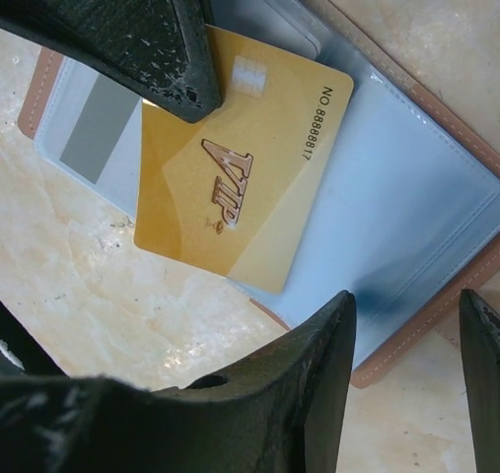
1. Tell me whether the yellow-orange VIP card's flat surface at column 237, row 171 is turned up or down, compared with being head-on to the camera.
Down.
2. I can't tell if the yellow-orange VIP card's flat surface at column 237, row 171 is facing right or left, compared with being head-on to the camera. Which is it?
Left.
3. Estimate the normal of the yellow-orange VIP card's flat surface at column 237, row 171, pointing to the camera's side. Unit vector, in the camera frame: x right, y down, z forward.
x=-0.32, y=0.53, z=-0.79
